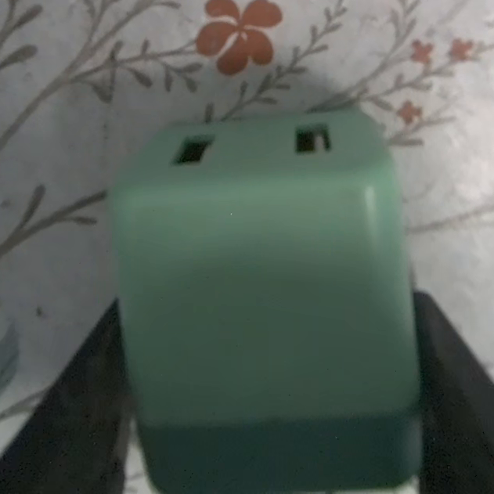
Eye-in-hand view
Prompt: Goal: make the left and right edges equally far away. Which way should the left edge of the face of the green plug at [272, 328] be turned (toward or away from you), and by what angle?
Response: Turn it toward me by 3 degrees

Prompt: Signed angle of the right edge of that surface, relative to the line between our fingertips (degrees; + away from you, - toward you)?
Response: -3

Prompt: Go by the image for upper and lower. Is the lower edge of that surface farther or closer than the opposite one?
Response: Farther

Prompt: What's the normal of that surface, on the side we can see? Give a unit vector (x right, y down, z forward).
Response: (-0.09, 0.47, -0.88)

